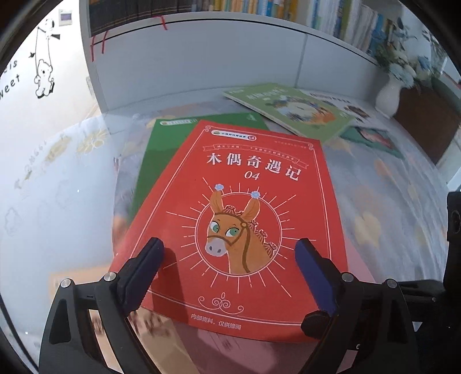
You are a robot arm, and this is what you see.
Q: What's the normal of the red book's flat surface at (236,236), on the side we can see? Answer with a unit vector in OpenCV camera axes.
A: [0.01, -0.63, -0.77]
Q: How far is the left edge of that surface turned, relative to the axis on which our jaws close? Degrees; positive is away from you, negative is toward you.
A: 1
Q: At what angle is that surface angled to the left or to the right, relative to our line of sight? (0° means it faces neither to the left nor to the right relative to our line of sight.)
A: To the right by 3°
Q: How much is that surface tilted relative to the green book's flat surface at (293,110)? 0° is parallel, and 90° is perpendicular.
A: 1°
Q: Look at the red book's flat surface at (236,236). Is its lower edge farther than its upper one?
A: Nope
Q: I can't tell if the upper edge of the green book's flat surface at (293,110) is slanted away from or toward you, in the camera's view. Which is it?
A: Away from me
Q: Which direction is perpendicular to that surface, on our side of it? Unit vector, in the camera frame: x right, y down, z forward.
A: [0.00, -0.63, -0.78]
